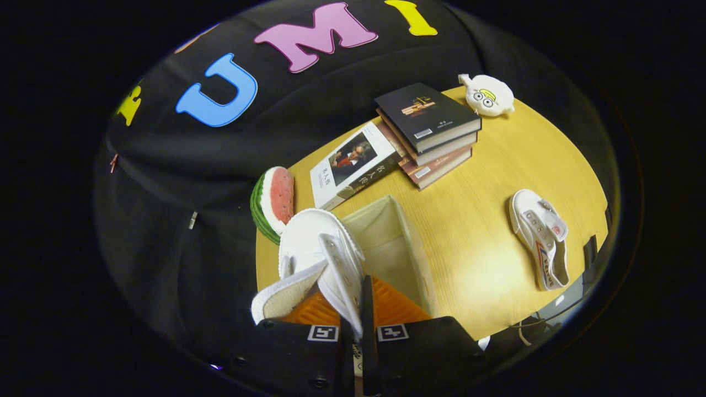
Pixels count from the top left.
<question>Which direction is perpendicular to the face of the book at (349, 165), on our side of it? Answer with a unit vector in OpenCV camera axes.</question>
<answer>[-0.63, -0.31, -0.71]</answer>
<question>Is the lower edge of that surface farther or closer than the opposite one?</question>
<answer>Closer</answer>
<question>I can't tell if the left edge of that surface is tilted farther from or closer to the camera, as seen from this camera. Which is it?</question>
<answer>Farther from the camera</answer>
